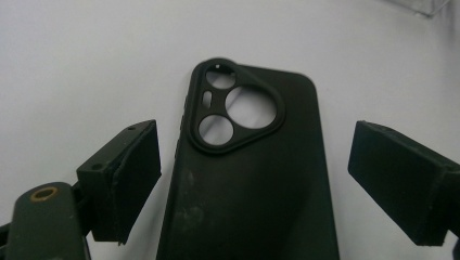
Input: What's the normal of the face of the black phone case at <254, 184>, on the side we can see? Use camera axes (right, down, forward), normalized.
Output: x=0.14, y=-0.46, z=-0.87
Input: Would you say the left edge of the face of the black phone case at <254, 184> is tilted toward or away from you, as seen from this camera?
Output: Toward
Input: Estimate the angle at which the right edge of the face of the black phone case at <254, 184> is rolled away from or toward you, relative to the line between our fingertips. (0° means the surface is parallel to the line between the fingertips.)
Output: Away by 8°
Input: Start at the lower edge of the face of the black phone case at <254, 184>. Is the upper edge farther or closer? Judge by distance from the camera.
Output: Farther
